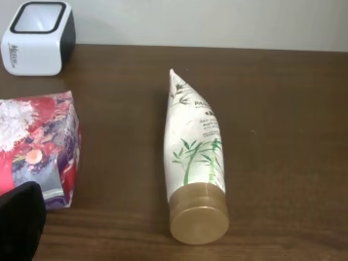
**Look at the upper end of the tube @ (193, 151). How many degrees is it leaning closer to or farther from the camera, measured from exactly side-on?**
46° farther

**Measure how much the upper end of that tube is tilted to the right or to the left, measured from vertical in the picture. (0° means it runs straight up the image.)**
6° left

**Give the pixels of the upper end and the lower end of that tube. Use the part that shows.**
(184, 68) and (203, 243)

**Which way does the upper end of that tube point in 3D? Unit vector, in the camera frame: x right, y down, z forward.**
[-0.03, -0.69, 0.72]

